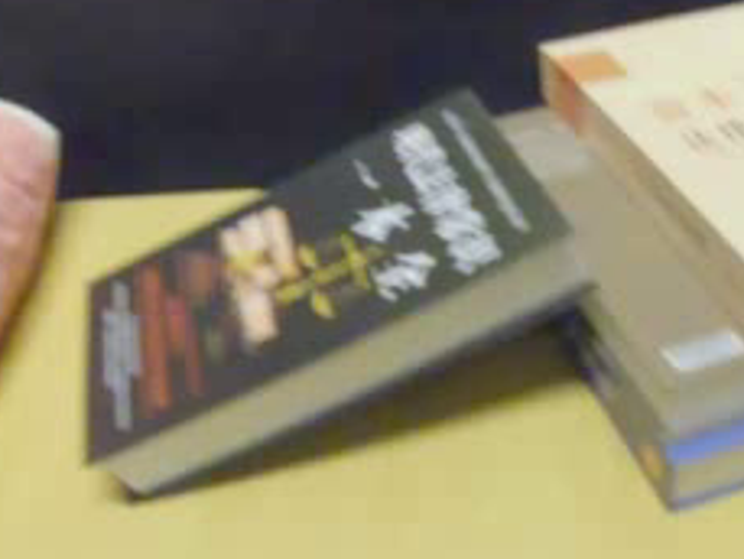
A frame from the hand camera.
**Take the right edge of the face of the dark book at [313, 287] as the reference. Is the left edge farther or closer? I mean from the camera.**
farther

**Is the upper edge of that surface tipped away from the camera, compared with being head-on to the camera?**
yes

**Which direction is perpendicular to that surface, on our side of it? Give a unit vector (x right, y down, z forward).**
[-0.46, -0.60, -0.65]

